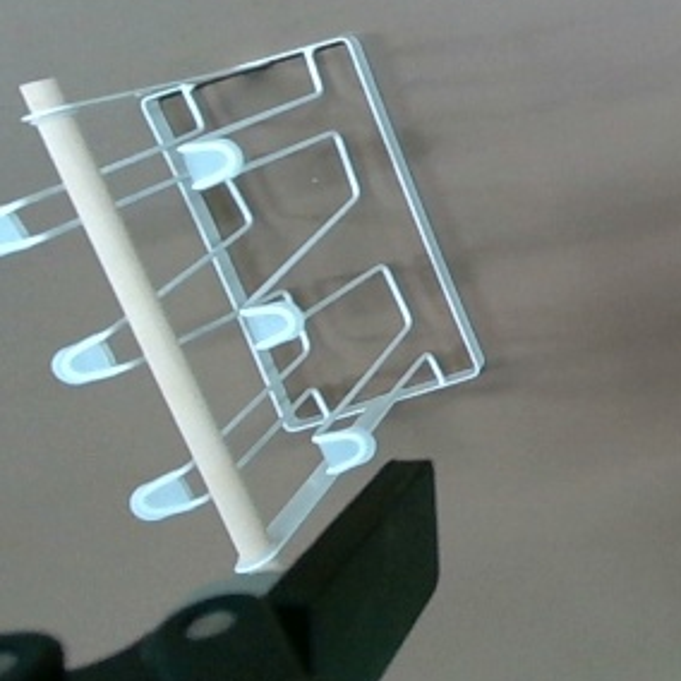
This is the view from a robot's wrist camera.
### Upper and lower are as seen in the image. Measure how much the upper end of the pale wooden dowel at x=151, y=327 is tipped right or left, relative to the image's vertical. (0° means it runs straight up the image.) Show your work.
Ends: upper x=36, y=82; lower x=262, y=564
Result: 25° left

